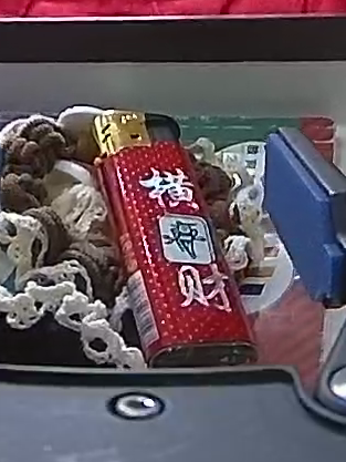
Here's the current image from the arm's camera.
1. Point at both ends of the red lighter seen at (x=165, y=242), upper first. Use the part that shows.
(x=122, y=106) and (x=208, y=377)
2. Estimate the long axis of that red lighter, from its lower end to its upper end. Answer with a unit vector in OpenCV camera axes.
[-0.23, -0.71, 0.66]
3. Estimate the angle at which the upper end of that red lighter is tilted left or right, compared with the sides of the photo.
18° left
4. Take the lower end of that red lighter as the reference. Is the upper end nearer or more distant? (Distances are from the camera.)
more distant
